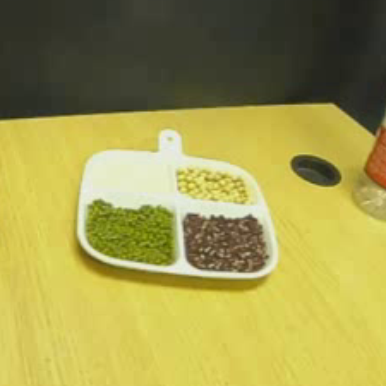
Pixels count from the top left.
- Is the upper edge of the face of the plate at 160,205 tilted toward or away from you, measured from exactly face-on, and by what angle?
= 51 degrees away
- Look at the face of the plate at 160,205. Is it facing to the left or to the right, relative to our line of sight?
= Right
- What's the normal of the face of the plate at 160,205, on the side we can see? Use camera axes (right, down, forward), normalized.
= [0.21, -0.78, -0.59]
